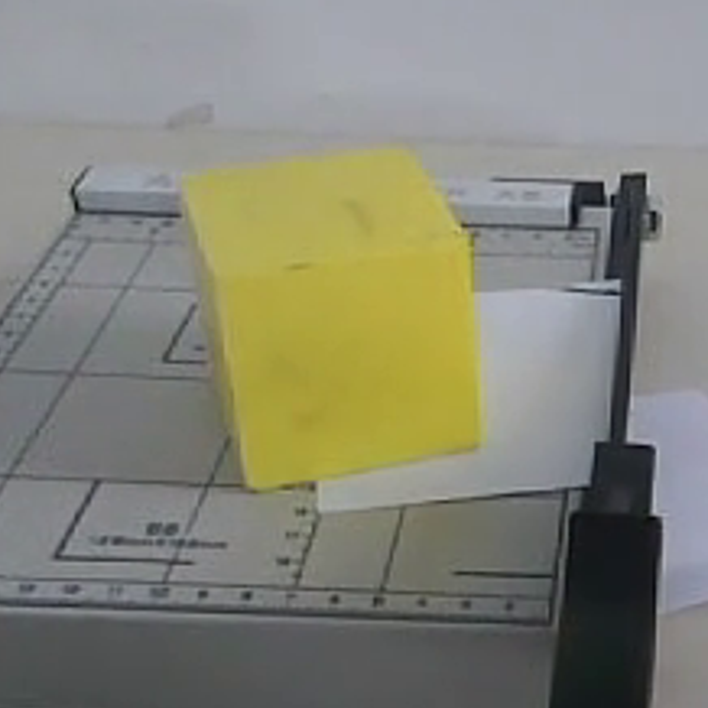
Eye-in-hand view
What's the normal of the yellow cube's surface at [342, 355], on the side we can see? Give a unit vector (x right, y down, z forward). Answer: [0.24, 0.43, -0.87]
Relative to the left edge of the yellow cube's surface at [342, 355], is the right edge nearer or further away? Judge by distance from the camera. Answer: Further away
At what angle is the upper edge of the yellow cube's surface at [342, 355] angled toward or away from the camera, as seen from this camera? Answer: 27 deg toward
